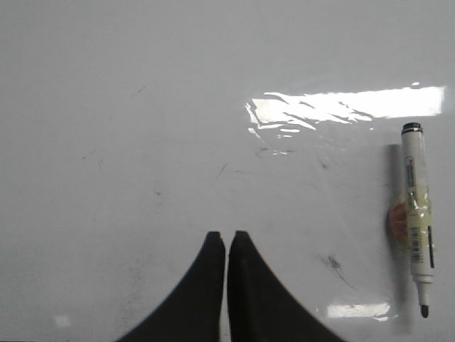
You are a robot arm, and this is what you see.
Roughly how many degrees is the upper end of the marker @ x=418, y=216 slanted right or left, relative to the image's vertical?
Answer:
Left by 4 deg.
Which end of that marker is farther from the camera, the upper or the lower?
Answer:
Upper.
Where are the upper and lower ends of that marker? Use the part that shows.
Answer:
x=411, y=122 and x=425, y=317
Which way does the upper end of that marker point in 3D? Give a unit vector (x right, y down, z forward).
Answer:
(0.12, -0.94, 0.32)
